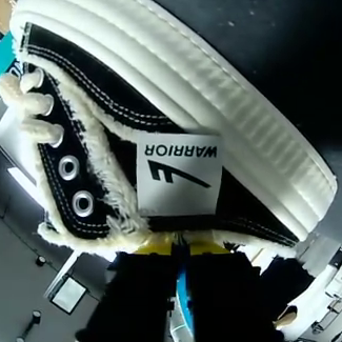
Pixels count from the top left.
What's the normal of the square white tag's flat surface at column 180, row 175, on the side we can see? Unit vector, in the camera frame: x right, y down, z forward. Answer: (-0.03, 0.25, -0.97)
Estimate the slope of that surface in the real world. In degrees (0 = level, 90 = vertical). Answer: 79 deg
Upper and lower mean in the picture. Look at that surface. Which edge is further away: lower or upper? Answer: the lower edge
